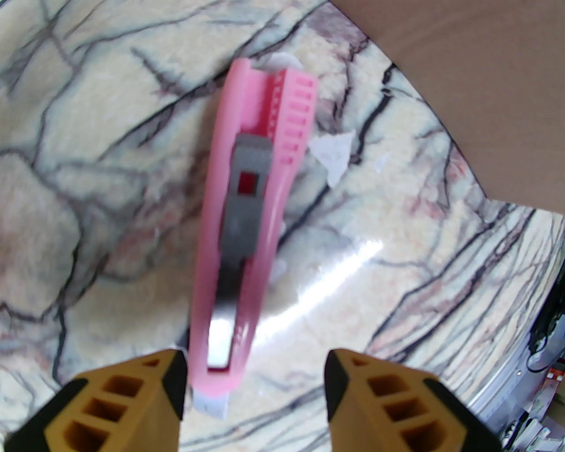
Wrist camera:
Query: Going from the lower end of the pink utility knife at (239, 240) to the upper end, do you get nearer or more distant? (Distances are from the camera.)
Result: Nearer
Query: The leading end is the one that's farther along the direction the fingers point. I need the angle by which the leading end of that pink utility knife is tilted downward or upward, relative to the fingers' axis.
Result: 73° up
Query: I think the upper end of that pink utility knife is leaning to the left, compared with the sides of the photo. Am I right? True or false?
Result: False
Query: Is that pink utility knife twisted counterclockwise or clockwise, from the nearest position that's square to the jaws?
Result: CW
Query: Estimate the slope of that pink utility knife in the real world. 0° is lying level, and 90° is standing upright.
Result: 3°
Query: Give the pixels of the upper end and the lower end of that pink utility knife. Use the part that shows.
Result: (273, 63) and (209, 415)
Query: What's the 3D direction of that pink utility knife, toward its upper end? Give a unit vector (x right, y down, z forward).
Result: (0.20, -0.97, -0.17)
